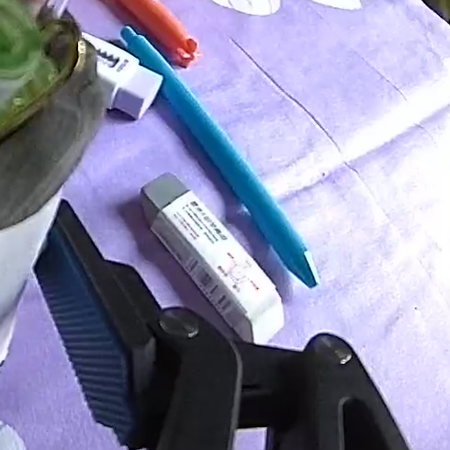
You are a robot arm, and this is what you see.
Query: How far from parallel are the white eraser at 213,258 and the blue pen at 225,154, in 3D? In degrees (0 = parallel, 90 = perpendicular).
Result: 14 degrees
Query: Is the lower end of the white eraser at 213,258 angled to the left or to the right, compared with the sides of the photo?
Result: to the right
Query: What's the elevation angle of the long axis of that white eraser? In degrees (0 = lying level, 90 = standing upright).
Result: 4 degrees
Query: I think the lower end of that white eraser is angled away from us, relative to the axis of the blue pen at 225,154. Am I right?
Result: yes
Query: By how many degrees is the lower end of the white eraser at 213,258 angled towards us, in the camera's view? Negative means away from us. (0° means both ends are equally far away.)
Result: 8
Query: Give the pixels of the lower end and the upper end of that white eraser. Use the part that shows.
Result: 274,336 and 150,181
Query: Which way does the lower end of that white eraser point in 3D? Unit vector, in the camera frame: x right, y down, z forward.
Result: x=0.66, y=0.73, z=-0.16
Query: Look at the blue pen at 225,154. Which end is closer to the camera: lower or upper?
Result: the lower end
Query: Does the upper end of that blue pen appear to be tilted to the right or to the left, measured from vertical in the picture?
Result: to the left
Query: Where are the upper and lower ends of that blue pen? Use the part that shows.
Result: 124,27 and 313,287
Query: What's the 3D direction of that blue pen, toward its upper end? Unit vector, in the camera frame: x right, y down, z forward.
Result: x=-0.53, y=-0.77, z=0.35
